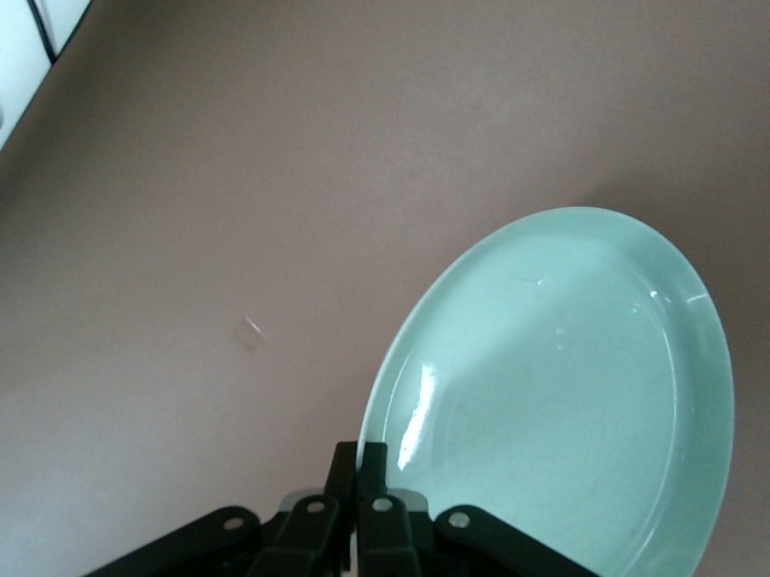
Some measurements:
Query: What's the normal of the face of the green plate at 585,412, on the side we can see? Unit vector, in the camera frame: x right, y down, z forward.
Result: x=0.21, y=0.12, z=-0.97
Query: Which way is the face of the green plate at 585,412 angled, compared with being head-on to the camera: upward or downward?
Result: Down.
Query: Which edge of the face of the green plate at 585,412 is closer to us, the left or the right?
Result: Left.
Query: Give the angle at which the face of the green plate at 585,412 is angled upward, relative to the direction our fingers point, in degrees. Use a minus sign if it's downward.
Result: -3
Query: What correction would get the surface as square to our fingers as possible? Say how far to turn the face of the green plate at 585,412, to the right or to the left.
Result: Turn it 12° left.
